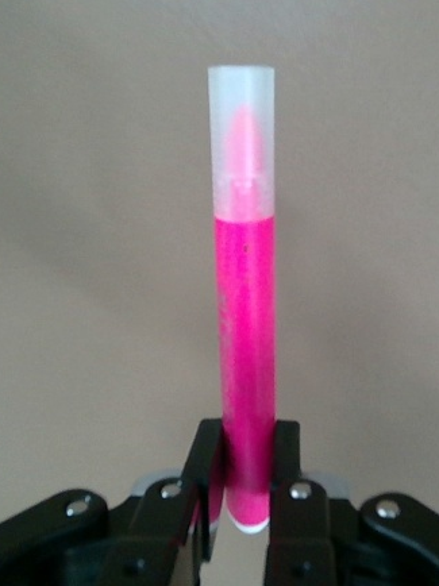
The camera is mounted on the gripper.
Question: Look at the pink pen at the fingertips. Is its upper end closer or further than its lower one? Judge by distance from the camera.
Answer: closer

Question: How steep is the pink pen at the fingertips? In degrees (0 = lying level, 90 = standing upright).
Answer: 0 degrees

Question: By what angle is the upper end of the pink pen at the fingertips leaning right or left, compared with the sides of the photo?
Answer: 1 degree left

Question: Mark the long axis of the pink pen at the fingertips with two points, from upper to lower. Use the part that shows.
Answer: (242, 66) and (252, 532)

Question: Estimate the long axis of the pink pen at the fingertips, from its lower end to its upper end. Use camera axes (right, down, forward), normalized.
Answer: x=-0.03, y=-0.96, z=-0.27

